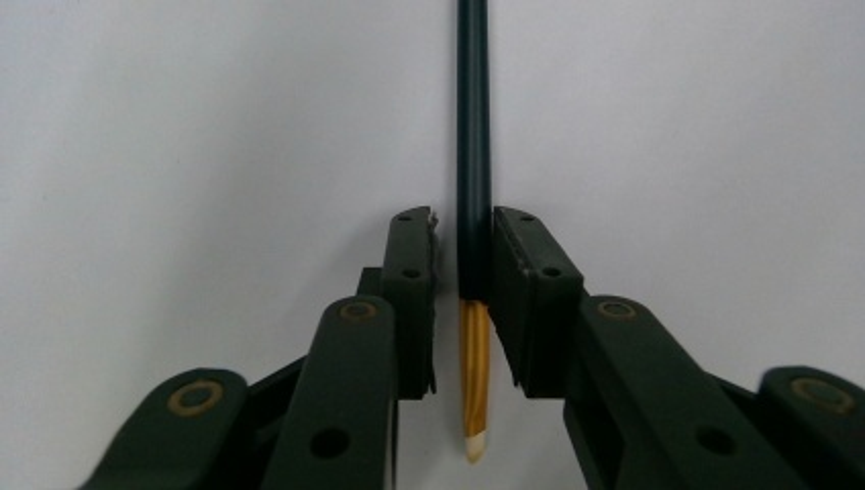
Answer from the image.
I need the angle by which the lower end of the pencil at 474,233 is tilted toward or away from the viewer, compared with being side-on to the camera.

Away by 5 deg

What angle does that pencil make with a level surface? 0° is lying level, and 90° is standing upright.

2 deg

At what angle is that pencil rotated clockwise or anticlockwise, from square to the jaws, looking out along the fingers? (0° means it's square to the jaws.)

Anticlockwise by 1 deg

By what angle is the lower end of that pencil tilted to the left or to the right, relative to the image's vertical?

0 deg

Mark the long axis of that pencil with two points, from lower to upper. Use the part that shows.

475,462 and 472,0

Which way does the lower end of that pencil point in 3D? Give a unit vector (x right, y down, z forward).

[0.01, 1.00, 0.09]

